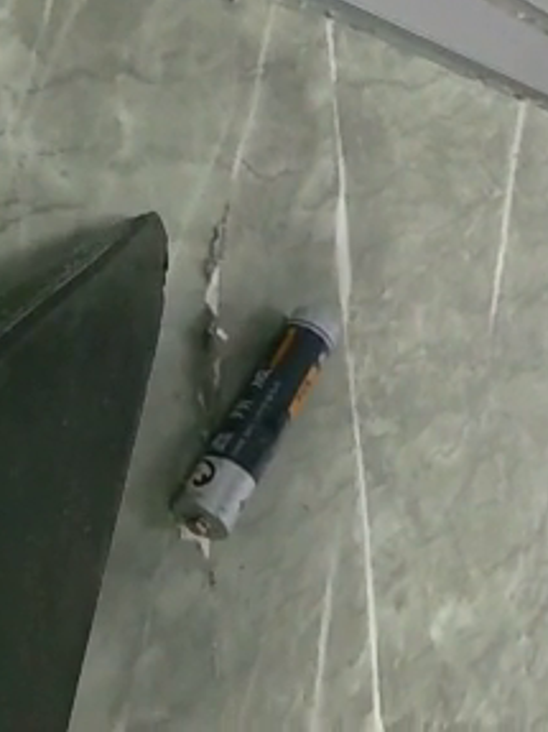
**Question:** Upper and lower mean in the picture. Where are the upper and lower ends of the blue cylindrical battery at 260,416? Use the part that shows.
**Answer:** 323,309 and 192,532

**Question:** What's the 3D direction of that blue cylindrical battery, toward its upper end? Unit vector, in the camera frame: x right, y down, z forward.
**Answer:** (0.44, -0.74, 0.51)

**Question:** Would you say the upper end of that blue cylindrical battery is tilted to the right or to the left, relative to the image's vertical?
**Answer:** right

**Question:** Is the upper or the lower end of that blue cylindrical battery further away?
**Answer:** upper

